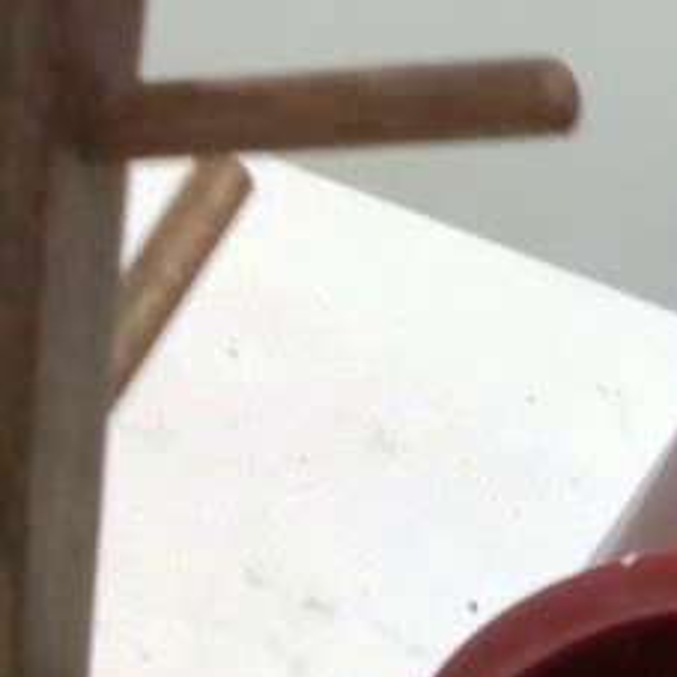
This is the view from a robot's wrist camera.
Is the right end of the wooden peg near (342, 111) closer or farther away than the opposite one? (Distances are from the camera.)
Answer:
closer
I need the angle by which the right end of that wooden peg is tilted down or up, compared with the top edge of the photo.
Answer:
3 degrees up
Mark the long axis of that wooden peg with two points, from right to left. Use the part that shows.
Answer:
(578, 98) and (89, 127)
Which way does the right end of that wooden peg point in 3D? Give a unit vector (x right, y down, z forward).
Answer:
(0.91, -0.07, -0.41)
